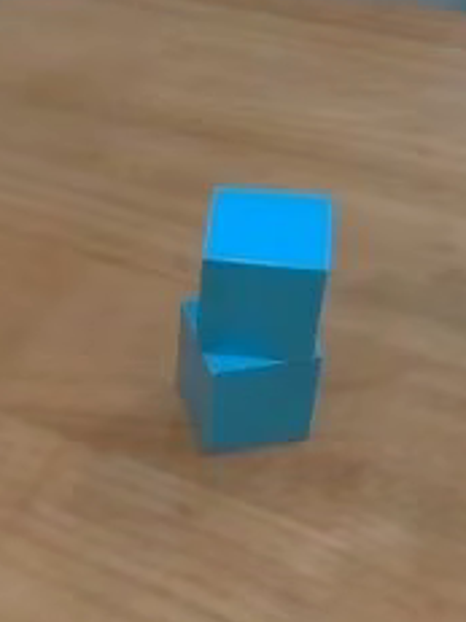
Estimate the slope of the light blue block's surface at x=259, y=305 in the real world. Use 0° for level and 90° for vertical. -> 89°
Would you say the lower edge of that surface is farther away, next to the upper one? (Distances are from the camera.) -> Yes
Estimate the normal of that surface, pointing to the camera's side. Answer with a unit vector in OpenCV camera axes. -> [-0.06, 0.64, -0.77]
